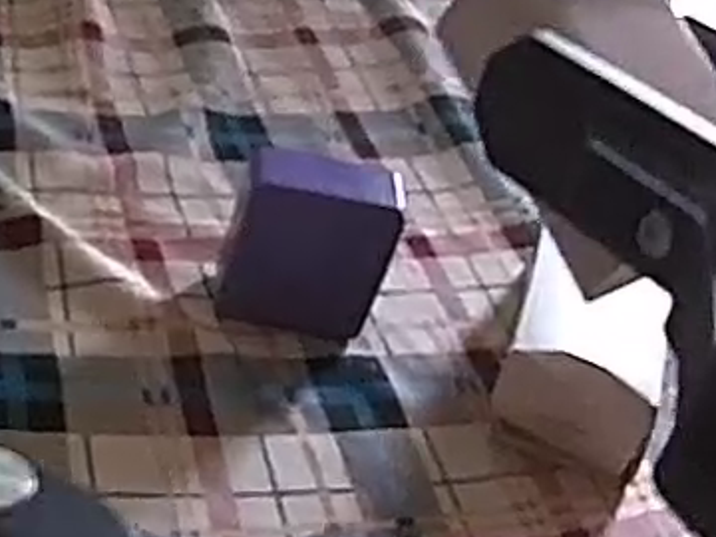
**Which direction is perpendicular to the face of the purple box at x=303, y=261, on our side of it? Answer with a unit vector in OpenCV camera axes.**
[0.12, 0.54, -0.83]

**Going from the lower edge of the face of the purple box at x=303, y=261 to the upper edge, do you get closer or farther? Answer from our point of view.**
closer

